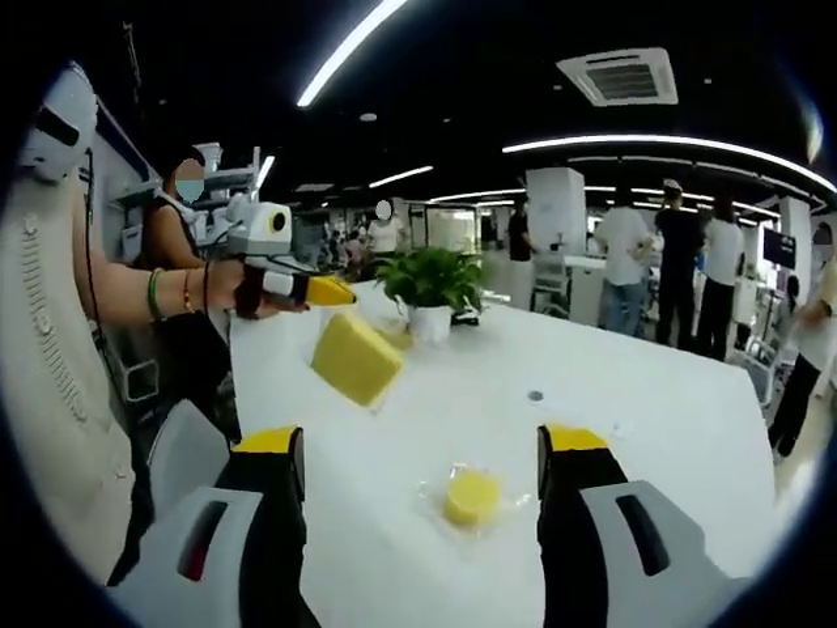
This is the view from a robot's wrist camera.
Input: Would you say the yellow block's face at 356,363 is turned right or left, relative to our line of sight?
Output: left
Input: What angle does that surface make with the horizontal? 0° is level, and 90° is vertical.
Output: 74 degrees
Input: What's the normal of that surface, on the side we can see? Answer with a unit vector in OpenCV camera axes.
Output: (-0.18, 0.03, -0.98)
